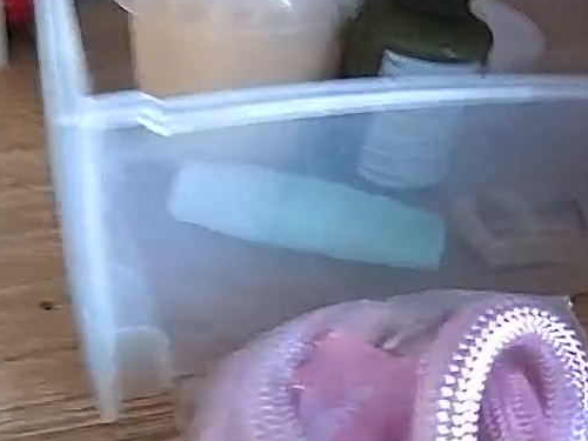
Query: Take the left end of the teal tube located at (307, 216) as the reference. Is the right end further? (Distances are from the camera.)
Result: yes
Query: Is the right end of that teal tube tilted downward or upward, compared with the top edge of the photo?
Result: down
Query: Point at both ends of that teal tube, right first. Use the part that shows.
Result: (446, 247) and (168, 189)
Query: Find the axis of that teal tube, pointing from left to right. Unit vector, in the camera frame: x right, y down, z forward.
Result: [0.78, 0.16, 0.61]
